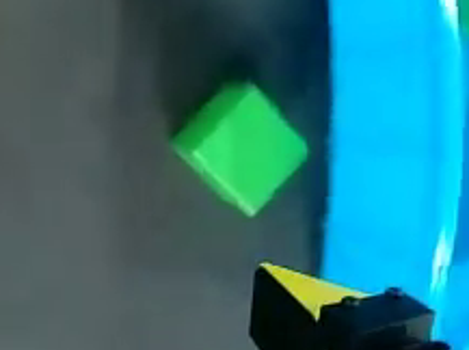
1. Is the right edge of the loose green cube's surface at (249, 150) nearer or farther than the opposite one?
farther
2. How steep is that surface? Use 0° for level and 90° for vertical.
2 degrees
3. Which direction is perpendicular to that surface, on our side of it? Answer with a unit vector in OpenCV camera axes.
x=0.40, y=0.16, z=-0.90
